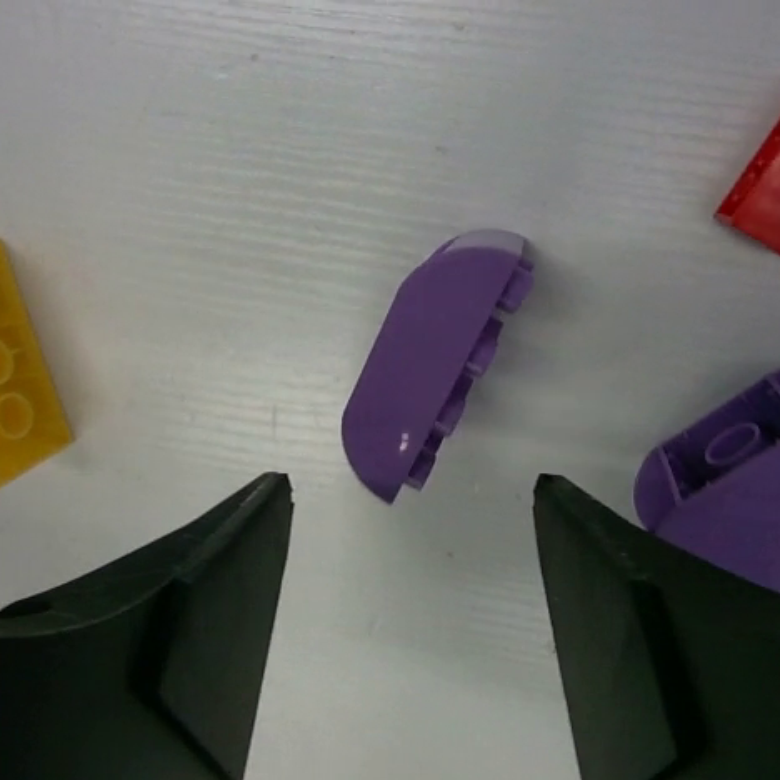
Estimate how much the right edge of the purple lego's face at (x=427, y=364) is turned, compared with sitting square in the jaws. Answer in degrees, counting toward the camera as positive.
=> 13
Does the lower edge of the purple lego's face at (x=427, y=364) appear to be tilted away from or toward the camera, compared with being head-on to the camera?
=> away from the camera
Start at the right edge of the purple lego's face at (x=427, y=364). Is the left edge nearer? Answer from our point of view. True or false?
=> false
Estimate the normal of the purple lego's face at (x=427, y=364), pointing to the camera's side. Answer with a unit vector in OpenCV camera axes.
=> (-0.27, 0.31, -0.91)
